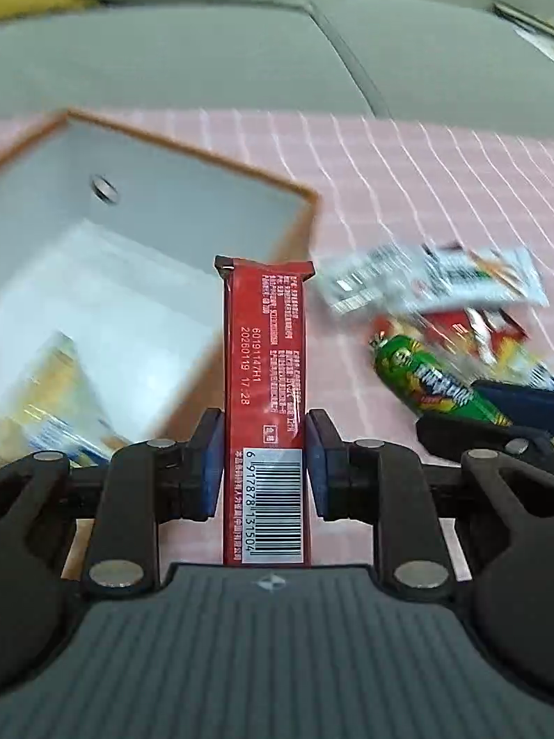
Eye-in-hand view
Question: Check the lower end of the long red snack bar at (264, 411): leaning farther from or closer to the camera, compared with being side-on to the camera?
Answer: Closer

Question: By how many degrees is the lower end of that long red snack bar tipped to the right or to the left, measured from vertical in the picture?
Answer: 0°

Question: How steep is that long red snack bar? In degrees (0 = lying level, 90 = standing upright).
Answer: 14°

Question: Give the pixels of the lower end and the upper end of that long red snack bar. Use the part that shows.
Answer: (265, 565) and (264, 256)

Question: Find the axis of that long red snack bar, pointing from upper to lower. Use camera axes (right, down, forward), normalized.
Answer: [0.01, 0.95, -0.31]

